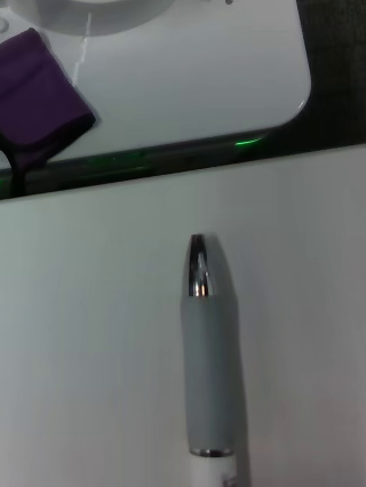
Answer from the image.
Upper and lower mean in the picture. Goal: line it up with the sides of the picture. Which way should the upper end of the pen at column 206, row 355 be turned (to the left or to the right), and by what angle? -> Turn it right by 4 degrees.
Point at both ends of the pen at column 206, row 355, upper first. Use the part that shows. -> column 197, row 234 and column 215, row 486
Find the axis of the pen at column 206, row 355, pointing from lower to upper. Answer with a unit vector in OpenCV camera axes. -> [-0.06, -0.99, 0.15]
